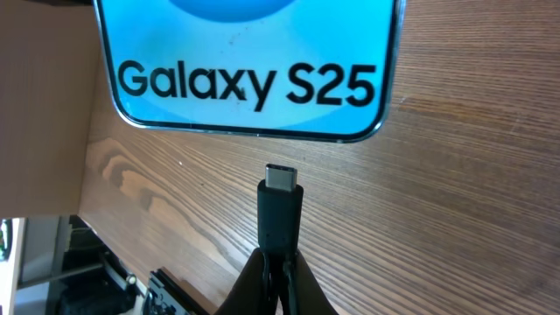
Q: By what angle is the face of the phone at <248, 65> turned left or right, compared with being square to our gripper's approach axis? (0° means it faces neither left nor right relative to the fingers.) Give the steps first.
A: Normal (right, down, forward): (-0.18, 0.34, -0.92)
Fingers: (0.00, -0.42, 0.91)
Result: Left by 11°.
